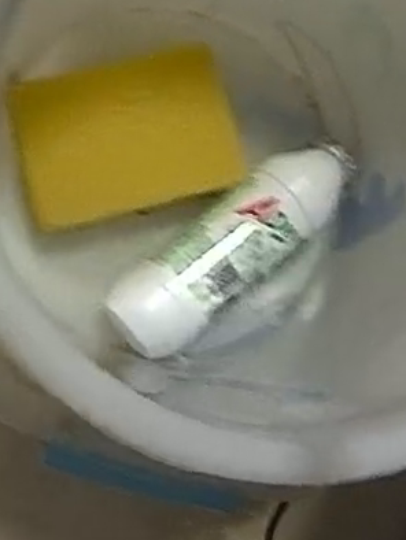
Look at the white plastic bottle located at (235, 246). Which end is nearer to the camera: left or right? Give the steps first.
Ends: left (124, 339); right (343, 150)
Axis, right to left (right, down, forward): (-0.73, 0.63, -0.25)
Result: Left
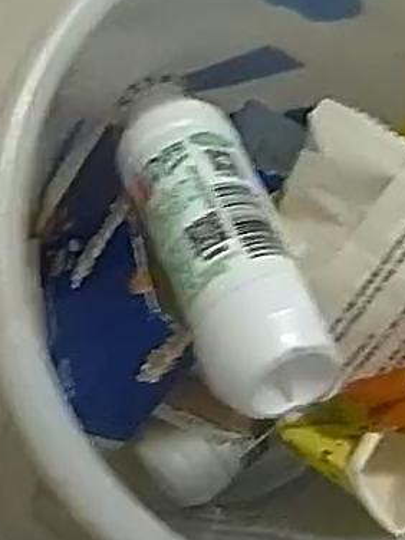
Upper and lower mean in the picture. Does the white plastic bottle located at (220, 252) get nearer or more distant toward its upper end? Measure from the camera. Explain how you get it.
Ends: upper (152, 88); lower (289, 415)
Axis, lower to upper (right, down, forward): (-0.31, -0.78, 0.55)
Result: More distant
